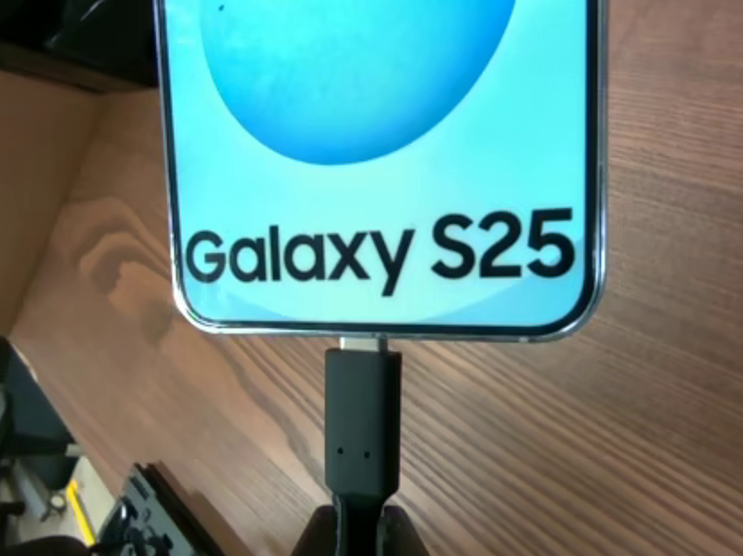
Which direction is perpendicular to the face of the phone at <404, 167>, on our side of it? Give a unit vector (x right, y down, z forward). [-0.39, 0.06, -0.92]
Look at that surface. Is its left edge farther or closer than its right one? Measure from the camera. farther
